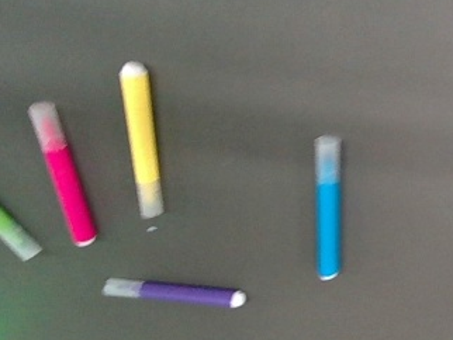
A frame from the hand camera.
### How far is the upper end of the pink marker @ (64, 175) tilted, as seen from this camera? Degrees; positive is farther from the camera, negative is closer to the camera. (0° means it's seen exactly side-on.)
-26

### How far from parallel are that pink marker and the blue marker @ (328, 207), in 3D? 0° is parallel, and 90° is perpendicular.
2°

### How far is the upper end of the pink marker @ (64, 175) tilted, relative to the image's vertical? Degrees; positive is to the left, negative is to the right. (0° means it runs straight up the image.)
19

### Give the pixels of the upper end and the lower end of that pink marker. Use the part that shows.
(39, 102) and (88, 244)

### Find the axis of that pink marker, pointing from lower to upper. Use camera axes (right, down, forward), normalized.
x=-0.12, y=-0.87, z=-0.47

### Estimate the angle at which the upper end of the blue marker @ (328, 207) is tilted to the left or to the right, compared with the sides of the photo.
1° left

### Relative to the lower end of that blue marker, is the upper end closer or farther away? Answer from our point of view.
closer

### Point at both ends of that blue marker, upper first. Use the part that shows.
(327, 135) and (329, 280)

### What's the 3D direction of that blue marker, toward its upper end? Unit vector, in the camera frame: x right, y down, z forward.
x=-0.09, y=-0.87, z=-0.48

